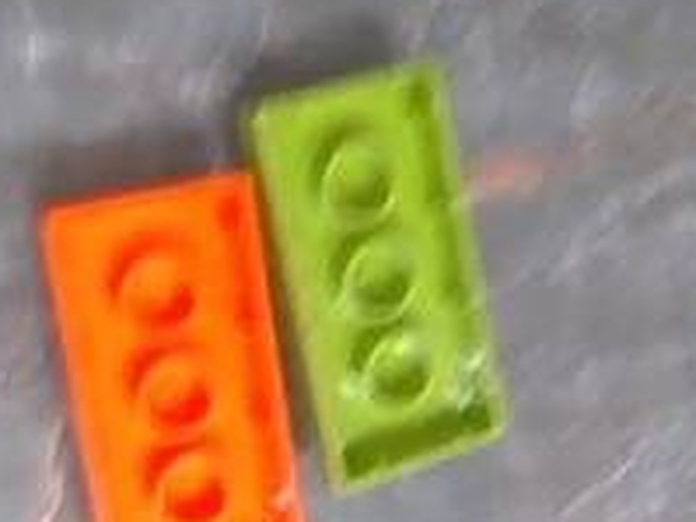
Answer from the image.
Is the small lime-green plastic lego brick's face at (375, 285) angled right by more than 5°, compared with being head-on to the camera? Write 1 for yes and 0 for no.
1
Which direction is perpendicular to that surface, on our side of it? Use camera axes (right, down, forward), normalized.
[0.34, 0.11, -0.93]
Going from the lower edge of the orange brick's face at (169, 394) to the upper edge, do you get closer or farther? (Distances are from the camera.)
closer
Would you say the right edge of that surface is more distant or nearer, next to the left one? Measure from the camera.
more distant
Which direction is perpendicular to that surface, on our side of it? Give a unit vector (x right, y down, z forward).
[0.41, 0.10, -0.90]
